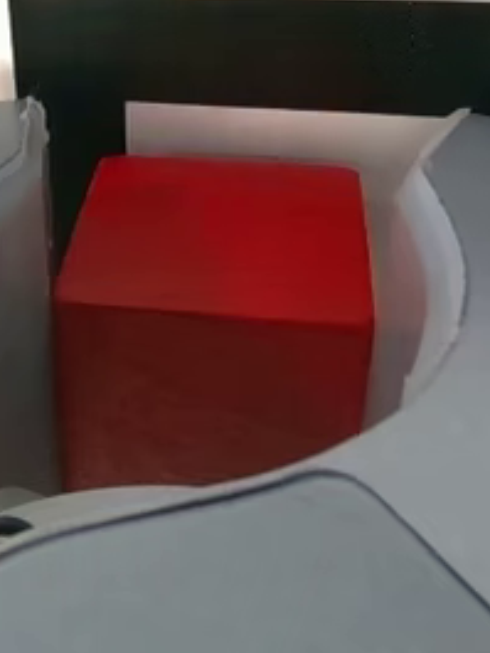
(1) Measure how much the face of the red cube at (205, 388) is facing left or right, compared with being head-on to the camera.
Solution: 3 deg left
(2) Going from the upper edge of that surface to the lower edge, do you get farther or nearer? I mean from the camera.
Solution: farther
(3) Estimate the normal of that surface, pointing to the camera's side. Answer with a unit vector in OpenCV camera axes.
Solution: x=-0.01, y=0.51, z=-0.86
